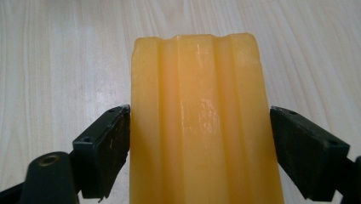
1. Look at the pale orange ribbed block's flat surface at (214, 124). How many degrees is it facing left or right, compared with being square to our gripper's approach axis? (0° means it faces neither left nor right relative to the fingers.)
0°
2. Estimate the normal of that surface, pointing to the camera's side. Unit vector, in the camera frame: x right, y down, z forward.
(0.01, -0.23, -0.97)
